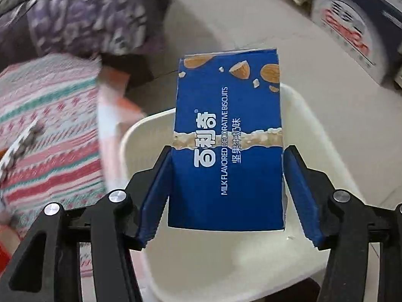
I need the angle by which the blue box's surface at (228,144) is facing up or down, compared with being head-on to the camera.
up by 8 deg
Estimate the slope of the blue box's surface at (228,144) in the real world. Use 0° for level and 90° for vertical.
17 deg
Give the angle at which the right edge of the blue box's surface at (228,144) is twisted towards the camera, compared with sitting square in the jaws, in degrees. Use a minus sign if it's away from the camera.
5
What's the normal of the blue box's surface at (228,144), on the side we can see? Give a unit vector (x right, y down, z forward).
x=-0.21, y=-0.12, z=-0.97
